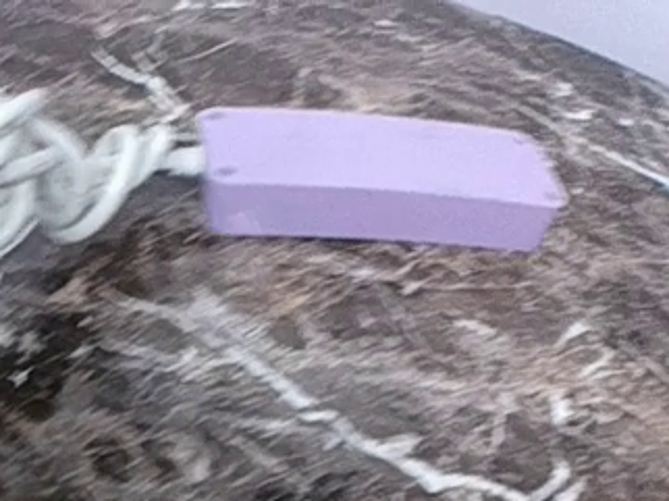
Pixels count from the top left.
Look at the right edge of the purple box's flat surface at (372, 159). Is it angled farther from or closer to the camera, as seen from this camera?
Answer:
farther from the camera
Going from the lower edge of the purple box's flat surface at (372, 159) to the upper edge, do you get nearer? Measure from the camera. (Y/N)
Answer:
N
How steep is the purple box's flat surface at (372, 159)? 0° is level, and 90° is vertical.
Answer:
5°
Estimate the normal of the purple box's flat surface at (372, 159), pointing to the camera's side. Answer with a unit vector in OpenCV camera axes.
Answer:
(0.22, -0.61, -0.76)
